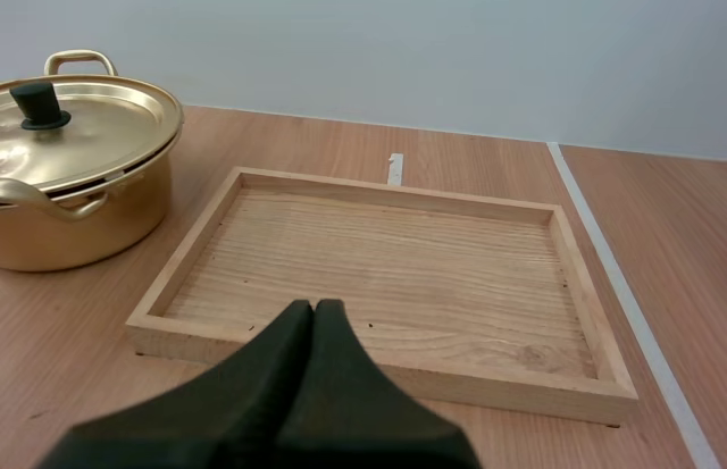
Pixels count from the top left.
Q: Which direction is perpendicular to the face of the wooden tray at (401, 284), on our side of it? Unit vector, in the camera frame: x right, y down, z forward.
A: (0.05, -0.75, -0.66)
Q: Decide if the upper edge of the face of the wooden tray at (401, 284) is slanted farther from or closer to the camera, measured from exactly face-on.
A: farther
